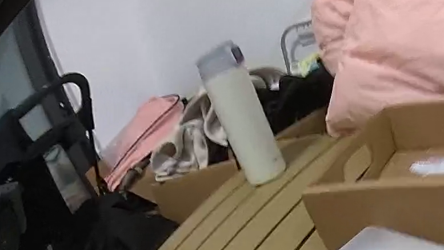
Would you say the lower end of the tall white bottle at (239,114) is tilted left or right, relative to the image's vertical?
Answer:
Right
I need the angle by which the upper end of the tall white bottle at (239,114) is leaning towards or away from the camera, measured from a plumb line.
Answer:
1 degree towards
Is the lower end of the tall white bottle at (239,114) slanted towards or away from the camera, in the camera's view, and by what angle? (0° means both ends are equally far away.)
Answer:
9 degrees away
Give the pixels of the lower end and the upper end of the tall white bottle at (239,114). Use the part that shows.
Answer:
(270,179) and (210,49)
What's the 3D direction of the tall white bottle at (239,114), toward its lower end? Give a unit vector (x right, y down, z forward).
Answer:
x=0.46, y=0.87, z=0.15
